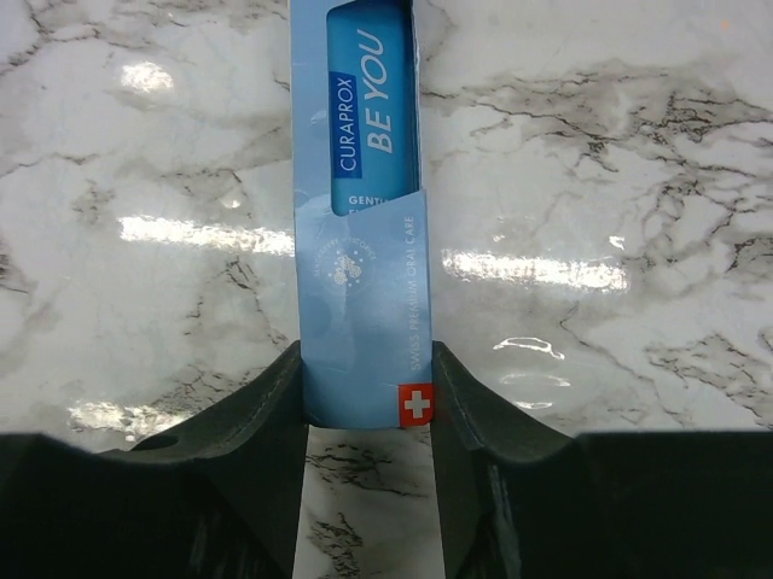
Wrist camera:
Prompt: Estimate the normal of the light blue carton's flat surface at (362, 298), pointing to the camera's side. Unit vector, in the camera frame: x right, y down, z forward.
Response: [-0.01, -0.07, -1.00]

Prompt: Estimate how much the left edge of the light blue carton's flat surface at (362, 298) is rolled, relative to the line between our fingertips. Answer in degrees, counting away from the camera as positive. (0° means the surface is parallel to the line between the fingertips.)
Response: 0

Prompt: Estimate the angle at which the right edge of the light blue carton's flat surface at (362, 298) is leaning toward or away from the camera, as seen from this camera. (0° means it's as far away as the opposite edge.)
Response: 3° toward the camera

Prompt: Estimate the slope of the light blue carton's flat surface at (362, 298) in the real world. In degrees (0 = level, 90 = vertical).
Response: 1°

